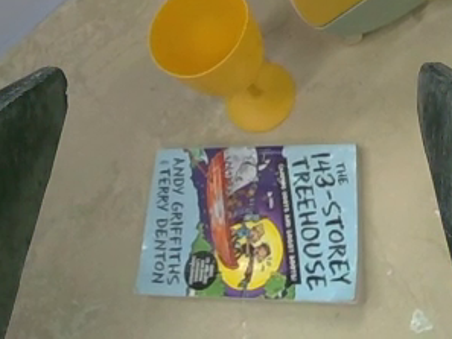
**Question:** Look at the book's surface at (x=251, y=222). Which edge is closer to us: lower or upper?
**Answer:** Lower.

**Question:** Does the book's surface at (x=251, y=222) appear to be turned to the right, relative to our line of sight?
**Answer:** No.

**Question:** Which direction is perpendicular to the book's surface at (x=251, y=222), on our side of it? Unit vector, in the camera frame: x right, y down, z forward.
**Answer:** [-0.34, -0.27, -0.90]

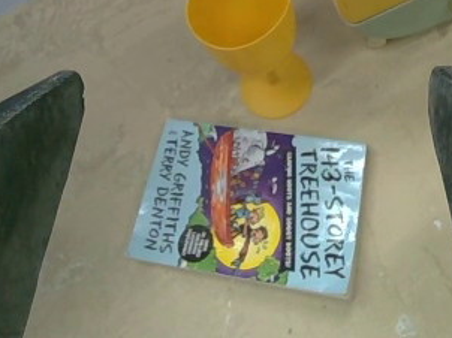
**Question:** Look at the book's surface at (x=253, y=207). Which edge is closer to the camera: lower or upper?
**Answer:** Lower.

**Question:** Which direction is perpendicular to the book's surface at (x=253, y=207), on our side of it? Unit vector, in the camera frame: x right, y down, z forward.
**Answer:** [-0.25, -0.31, -0.92]

